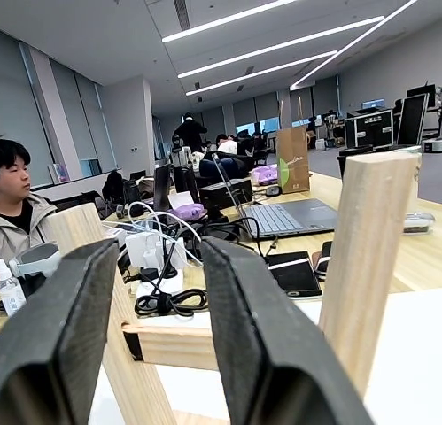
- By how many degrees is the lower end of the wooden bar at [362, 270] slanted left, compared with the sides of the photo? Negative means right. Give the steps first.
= Ends: lower [341, 389]; upper [381, 153]
Result: 10
